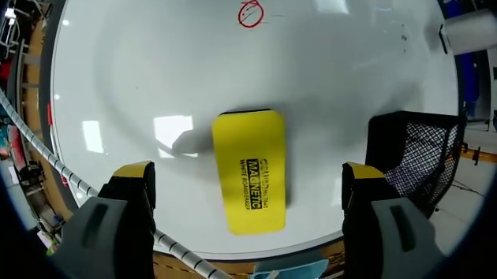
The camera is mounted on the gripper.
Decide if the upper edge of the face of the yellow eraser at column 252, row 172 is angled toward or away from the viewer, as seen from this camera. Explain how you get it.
Normal (right, down, forward): x=0.00, y=0.24, z=-0.97
Result: Toward
